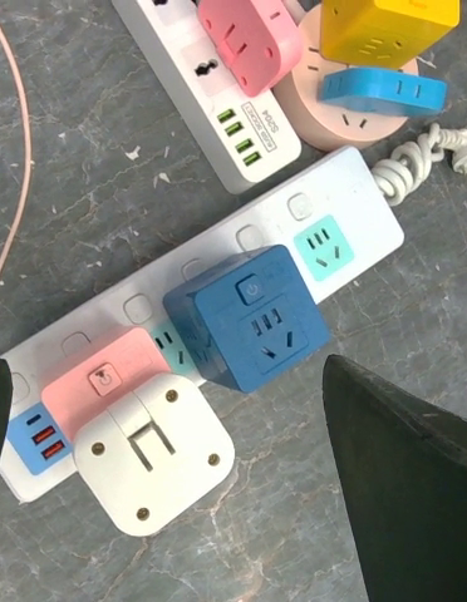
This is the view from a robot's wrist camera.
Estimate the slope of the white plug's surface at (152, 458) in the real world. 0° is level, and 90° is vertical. 2 deg.
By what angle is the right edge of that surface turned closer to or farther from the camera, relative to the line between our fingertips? 14 deg farther.
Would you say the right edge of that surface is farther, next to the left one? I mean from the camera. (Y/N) Y
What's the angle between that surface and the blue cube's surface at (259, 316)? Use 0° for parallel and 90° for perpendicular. 3 deg.
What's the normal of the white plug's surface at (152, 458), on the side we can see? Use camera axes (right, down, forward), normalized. [0.36, -0.07, -0.93]
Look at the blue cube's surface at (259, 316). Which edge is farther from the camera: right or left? Right.
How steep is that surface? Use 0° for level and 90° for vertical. 2 deg.
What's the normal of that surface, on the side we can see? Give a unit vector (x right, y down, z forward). [0.38, -0.02, -0.92]
